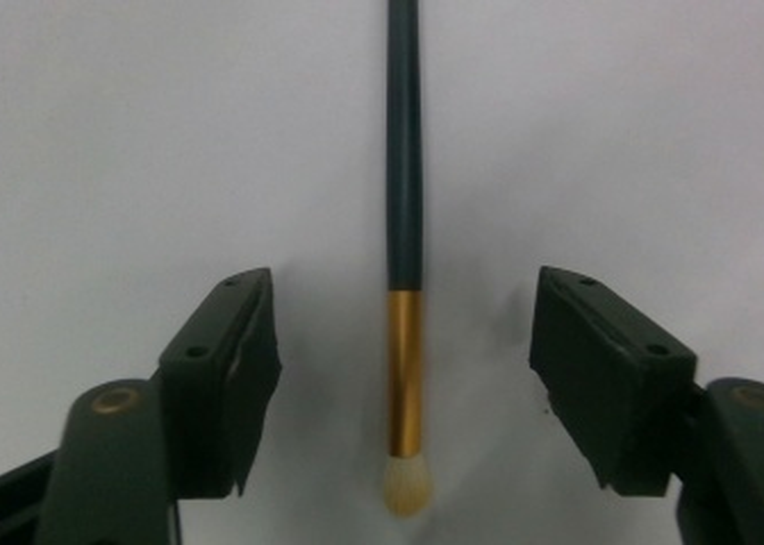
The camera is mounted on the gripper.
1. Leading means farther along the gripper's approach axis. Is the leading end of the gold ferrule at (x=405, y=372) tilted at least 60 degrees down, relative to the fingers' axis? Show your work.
Ends: upper (x=407, y=291); lower (x=402, y=457)
Axis, lower to upper (right, down, forward): [0.02, -1.00, -0.01]
Fingers: [-0.05, -0.30, 0.95]
Result: No.
